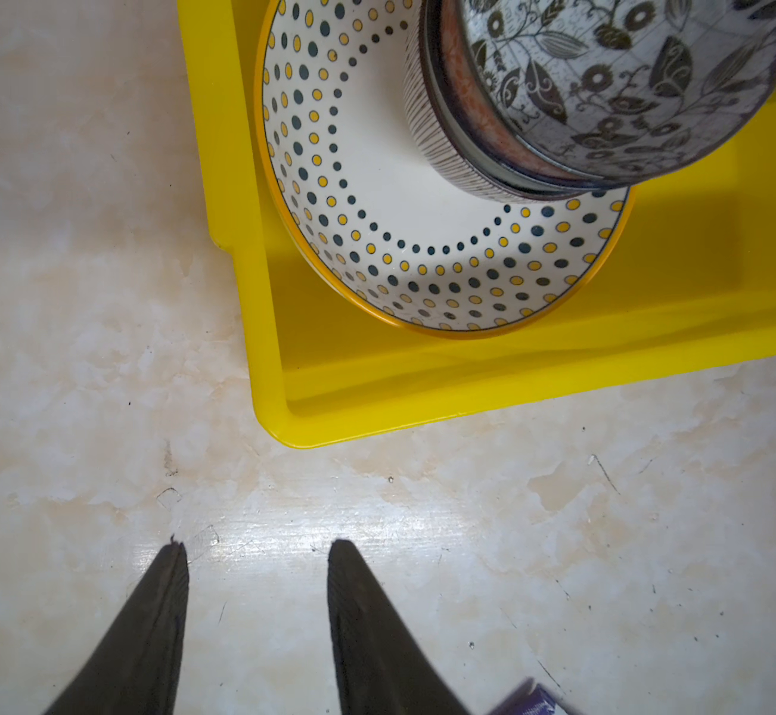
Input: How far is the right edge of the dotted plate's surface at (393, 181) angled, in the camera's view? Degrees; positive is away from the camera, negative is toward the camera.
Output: 28
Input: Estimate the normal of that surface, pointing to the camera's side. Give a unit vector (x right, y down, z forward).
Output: [0.45, 0.05, -0.89]
